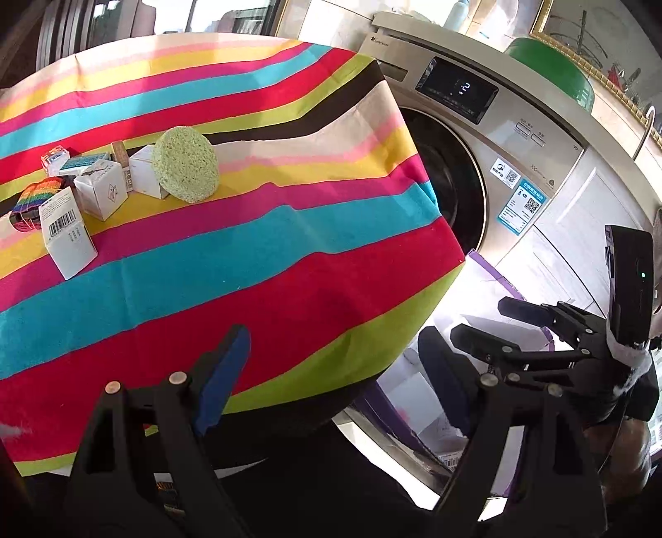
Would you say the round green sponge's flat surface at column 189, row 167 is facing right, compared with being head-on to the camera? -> yes
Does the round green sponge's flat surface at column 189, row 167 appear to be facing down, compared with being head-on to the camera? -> no
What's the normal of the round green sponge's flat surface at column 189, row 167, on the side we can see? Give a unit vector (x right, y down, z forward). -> [0.90, -0.11, -0.42]
